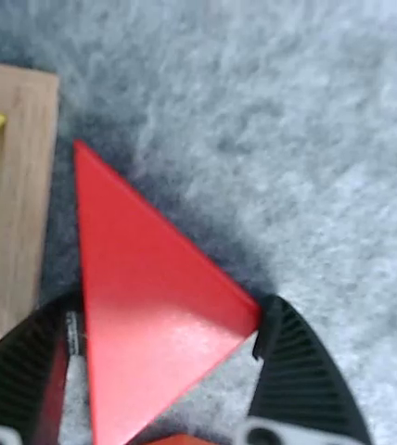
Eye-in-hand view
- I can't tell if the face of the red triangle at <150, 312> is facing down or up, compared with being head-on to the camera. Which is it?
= Down
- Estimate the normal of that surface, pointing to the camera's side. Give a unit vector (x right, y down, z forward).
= (0.13, 0.30, -0.94)
